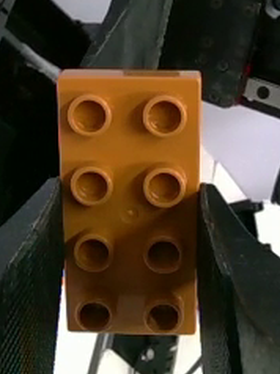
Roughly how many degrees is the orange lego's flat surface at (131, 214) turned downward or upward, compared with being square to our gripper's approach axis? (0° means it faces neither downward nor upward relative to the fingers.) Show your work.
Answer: Normal (right, down, forward): x=-0.06, y=0.29, z=-0.96
Fingers: x=0.03, y=-0.84, z=0.55
Result: 40 degrees up
